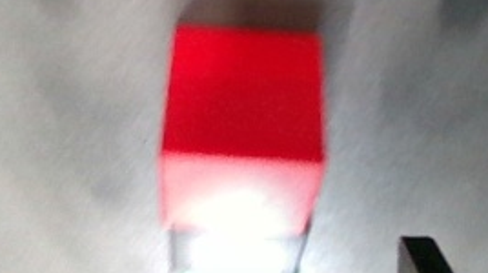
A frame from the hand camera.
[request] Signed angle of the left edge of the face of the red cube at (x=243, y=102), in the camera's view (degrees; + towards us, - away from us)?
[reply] 5
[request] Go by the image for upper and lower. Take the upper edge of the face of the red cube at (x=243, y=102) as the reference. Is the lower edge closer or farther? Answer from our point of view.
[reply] Closer
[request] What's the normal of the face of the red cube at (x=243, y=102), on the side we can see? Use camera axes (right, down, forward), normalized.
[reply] x=0.07, y=-0.59, z=-0.80
